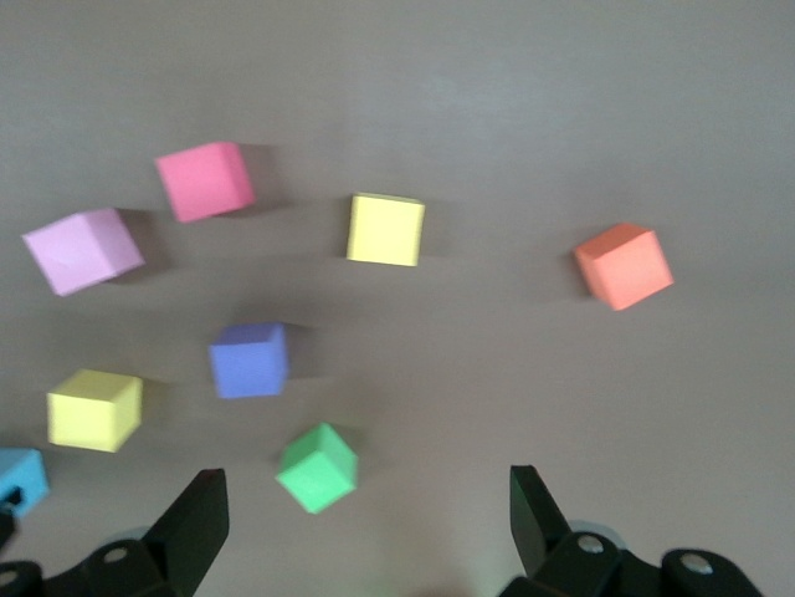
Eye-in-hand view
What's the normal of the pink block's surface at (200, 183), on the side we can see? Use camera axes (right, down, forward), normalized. (0.04, 0.30, -0.95)
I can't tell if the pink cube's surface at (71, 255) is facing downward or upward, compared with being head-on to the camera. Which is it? Down
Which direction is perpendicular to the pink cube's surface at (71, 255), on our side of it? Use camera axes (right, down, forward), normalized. (0.06, 0.31, -0.95)
